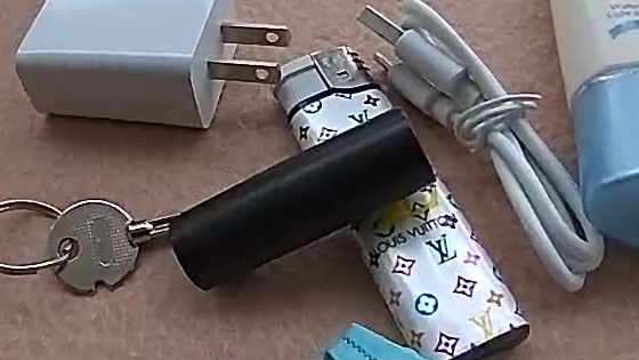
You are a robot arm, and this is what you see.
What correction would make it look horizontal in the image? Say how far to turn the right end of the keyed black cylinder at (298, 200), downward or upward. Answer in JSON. {"turn": "down", "degrees": 26}
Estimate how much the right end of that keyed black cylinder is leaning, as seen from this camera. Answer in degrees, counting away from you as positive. -7
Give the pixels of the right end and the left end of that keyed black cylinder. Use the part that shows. (419, 143) and (177, 259)
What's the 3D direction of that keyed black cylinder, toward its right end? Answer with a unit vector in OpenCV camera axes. (0.90, -0.43, -0.08)
